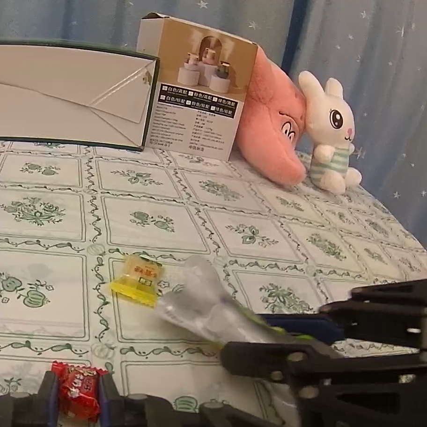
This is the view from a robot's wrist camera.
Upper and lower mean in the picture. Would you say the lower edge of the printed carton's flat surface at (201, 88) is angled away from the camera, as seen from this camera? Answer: Yep.
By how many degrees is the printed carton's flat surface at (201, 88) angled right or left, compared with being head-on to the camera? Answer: 20° right.
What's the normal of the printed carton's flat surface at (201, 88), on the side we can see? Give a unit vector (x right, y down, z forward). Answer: (0.33, 0.50, -0.80)
